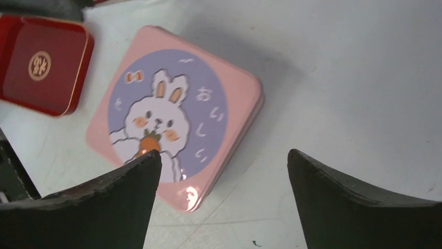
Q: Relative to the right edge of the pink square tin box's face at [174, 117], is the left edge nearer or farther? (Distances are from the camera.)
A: Farther.
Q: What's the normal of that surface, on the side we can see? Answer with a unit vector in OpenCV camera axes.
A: x=-0.27, y=-0.05, z=-0.96
